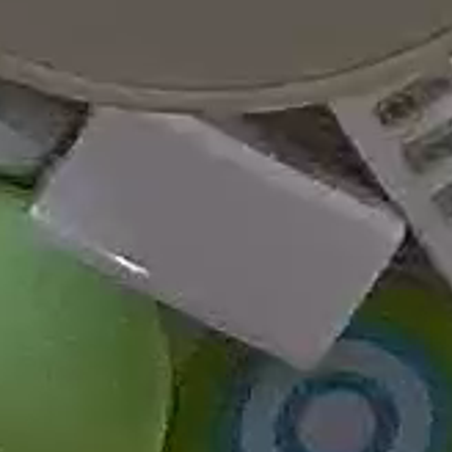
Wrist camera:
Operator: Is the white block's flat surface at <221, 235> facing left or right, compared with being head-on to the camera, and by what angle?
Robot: 1 degree right
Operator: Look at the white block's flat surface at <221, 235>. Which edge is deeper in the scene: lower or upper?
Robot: The lower edge
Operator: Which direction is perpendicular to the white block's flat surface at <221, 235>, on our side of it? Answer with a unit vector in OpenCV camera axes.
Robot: x=0.02, y=0.23, z=-0.97
